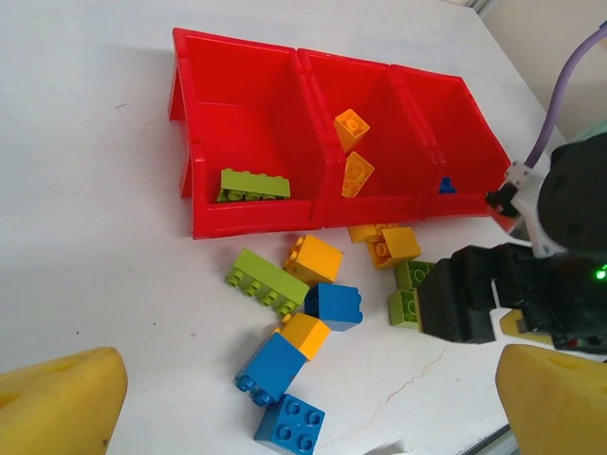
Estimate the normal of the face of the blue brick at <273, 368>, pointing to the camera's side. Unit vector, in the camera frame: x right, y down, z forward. (0.35, -0.46, -0.82)
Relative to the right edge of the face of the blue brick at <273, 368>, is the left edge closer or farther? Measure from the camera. closer
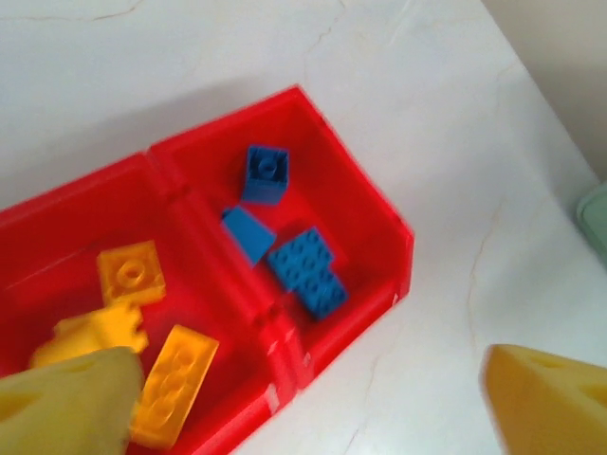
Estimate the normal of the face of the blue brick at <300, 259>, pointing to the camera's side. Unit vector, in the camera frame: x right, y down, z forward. (0.33, -0.33, -0.88)
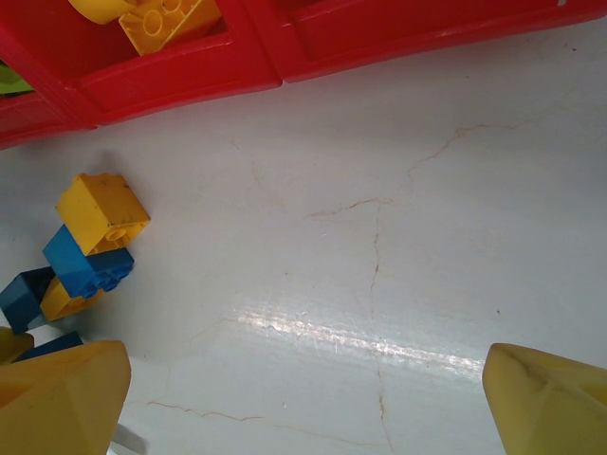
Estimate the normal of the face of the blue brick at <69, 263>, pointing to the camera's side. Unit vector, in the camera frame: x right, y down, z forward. (-0.36, 0.11, -0.93)
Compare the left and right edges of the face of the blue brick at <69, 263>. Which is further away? the left edge
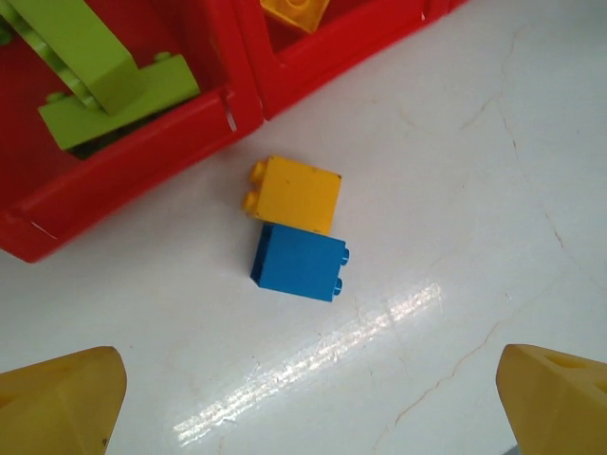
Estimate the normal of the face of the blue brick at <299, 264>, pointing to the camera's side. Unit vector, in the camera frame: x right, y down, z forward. (0.26, 0.00, -0.97)
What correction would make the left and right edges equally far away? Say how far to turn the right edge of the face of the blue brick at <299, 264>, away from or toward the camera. turn it 14 degrees toward the camera
